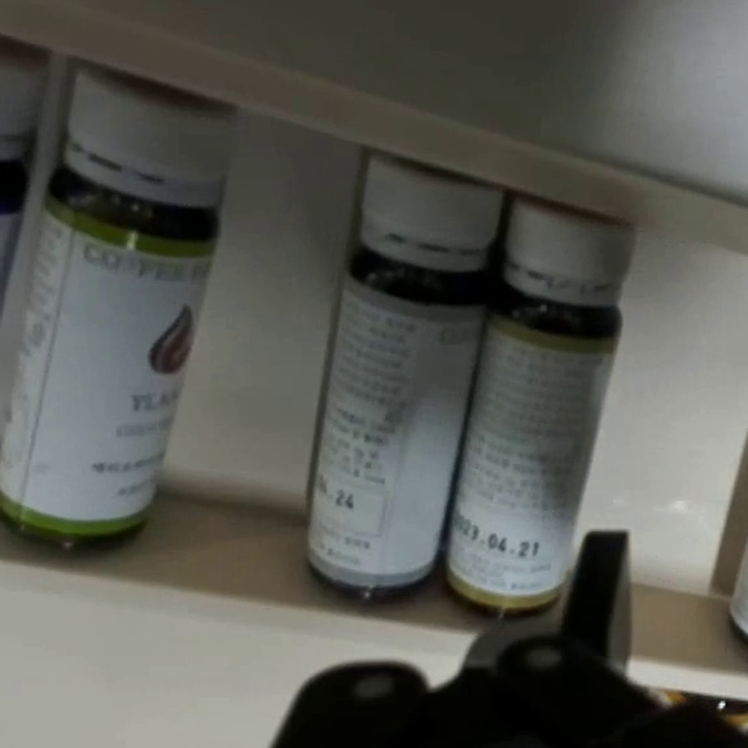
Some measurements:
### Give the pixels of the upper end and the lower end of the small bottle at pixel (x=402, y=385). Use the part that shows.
(x=435, y=169) and (x=370, y=599)

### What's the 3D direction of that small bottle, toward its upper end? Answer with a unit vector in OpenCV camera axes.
[0.14, -0.94, -0.32]

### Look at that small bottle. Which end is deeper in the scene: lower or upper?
lower

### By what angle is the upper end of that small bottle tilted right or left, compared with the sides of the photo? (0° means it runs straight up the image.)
right by 9°

